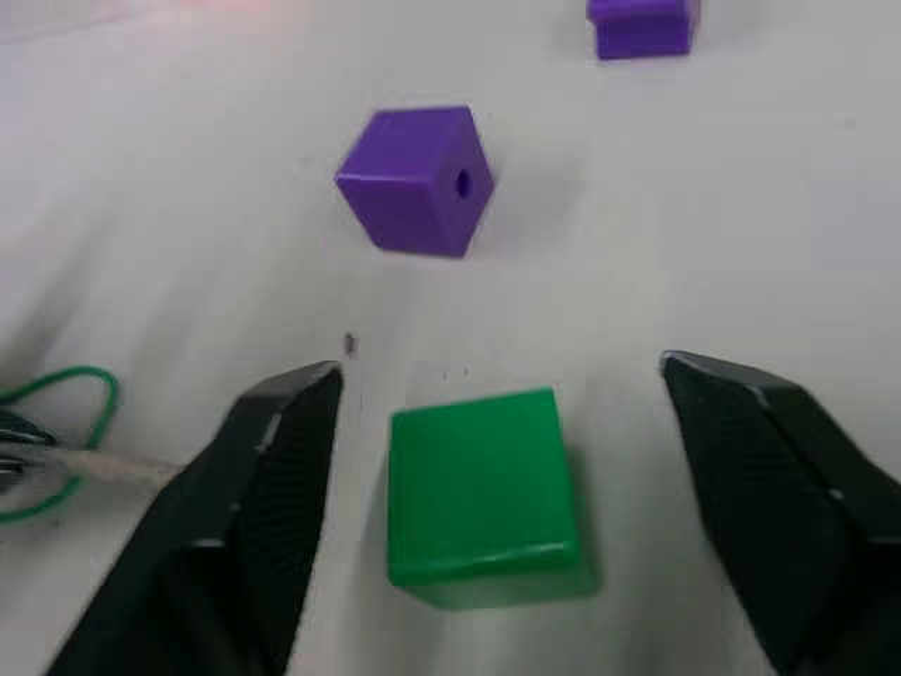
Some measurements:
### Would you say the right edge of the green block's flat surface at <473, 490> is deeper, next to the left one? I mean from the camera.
No

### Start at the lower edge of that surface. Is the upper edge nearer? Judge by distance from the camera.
No

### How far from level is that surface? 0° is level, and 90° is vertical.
1 deg

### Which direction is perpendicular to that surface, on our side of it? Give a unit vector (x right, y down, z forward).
x=-0.30, y=-0.53, z=-0.79

